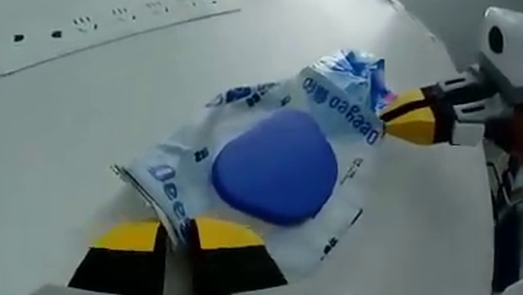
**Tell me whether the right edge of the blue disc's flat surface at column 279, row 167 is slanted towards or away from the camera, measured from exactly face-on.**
Away

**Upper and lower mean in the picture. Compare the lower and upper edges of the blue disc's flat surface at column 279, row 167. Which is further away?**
Upper

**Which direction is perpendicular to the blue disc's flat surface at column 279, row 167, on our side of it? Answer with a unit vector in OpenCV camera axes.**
x=0.46, y=-0.56, z=-0.69

